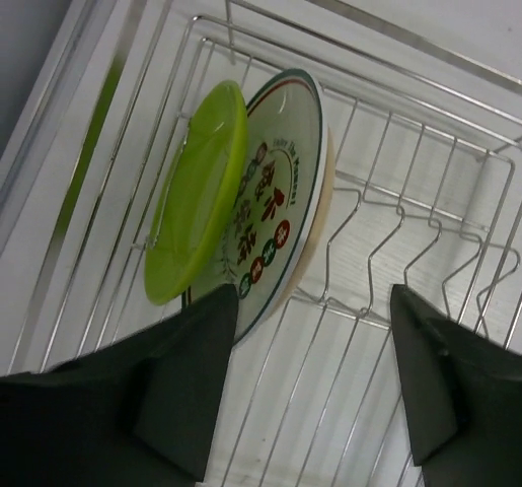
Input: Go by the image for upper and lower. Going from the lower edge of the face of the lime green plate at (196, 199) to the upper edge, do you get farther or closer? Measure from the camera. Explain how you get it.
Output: Normal (right, down, forward): x=-0.83, y=-0.27, z=-0.49
Result: Farther
